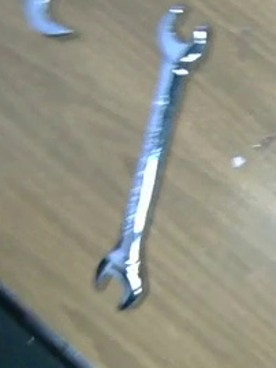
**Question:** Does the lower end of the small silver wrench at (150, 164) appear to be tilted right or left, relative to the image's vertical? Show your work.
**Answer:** Ends: lower (113, 308); upper (191, 10)
Result: left

